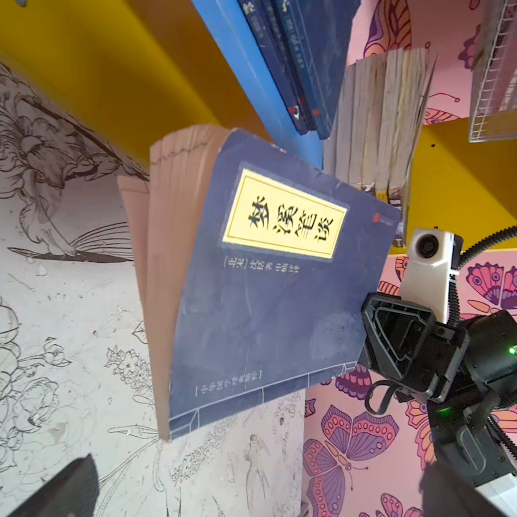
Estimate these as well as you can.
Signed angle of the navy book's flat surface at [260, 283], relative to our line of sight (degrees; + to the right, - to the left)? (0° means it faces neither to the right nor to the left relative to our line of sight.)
47
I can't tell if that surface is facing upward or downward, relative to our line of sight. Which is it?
down
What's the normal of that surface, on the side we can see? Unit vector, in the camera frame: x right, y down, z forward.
[0.69, 0.25, -0.68]
